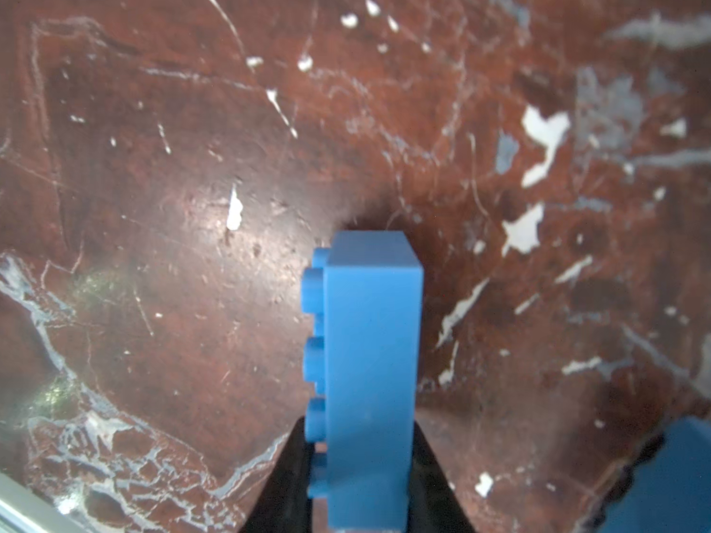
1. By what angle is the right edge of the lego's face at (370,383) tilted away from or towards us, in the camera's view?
3° away from us
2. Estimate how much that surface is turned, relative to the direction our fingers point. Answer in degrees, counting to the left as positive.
0
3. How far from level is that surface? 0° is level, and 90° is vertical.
11°
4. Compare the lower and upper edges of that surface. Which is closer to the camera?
The upper edge
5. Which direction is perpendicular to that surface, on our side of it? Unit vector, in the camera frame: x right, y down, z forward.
[0.01, 0.30, -0.95]
